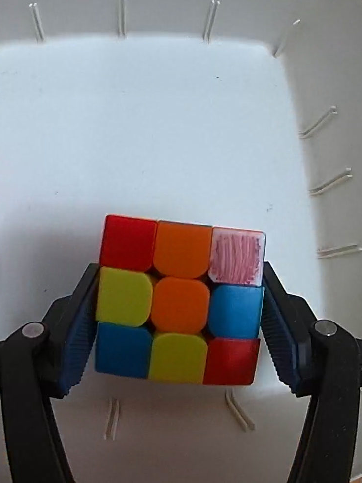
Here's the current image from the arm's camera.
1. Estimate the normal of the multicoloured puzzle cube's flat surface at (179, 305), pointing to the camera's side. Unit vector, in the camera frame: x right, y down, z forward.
[0.03, -0.08, -1.00]
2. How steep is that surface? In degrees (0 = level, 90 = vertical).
5°.
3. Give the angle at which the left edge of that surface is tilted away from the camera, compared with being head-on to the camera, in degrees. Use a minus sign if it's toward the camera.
-2
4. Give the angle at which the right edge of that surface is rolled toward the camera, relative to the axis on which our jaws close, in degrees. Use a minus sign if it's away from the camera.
-1
